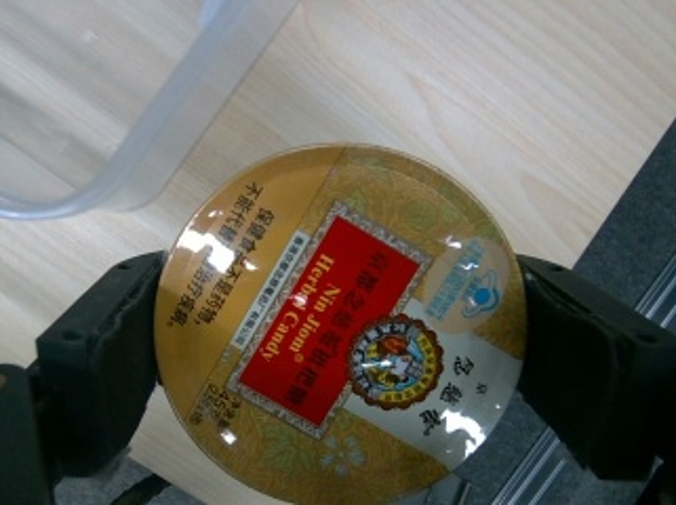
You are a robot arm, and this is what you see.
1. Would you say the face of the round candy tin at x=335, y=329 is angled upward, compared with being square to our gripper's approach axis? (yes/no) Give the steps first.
Normal (right, down, forward): x=0.11, y=0.10, z=-0.99
Fingers: x=-0.09, y=-0.31, z=0.95
Result: Yes.
